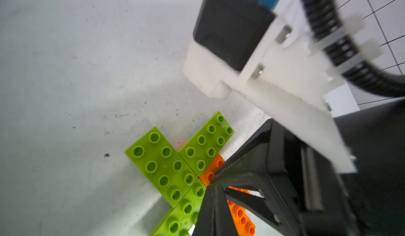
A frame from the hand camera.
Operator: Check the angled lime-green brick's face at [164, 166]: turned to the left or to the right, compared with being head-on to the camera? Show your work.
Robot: Normal (right, down, forward): (0.44, -0.15, -0.89)
Result: right
